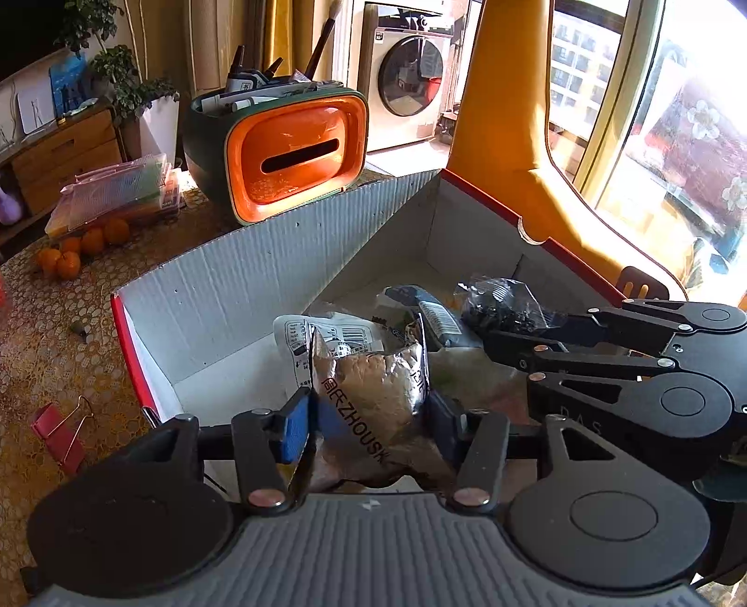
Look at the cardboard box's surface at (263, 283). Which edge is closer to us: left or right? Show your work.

Normal (right, down, forward): (0.63, 0.59, -0.51)
Result: left

